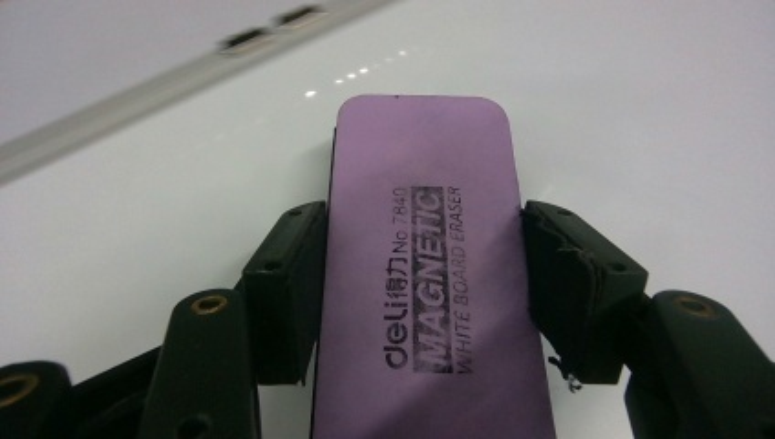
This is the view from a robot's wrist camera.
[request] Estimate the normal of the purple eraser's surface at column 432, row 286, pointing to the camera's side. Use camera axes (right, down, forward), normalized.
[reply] [0.03, -0.45, -0.89]
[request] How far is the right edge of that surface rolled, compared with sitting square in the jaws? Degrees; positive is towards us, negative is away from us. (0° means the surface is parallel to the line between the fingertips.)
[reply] -2
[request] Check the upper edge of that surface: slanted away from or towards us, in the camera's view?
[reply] Away.
